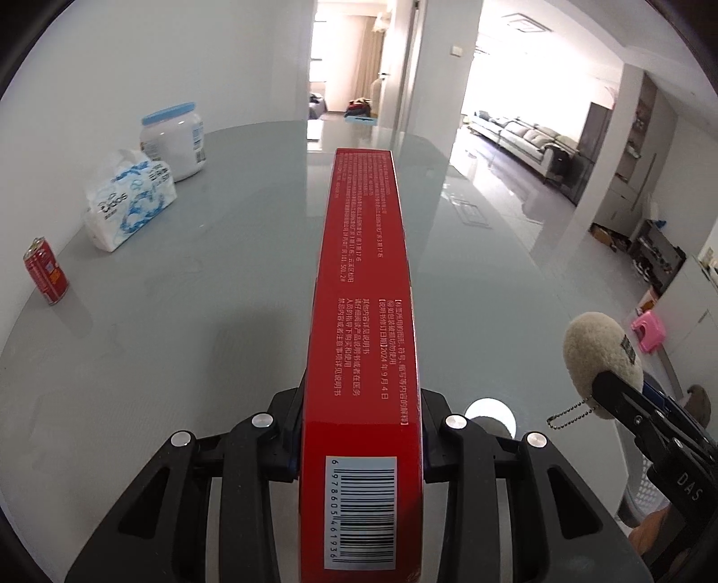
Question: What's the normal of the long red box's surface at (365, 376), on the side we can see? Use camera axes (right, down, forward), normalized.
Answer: [-0.03, -0.57, -0.82]

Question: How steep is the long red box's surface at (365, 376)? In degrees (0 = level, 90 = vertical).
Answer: 12°.

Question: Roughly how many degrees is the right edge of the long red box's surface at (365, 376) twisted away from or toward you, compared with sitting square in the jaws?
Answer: 2° toward.

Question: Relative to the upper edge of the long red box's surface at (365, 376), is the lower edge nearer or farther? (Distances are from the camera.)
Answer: Nearer.

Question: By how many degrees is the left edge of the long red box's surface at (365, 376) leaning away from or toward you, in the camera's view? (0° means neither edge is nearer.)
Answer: 0°.

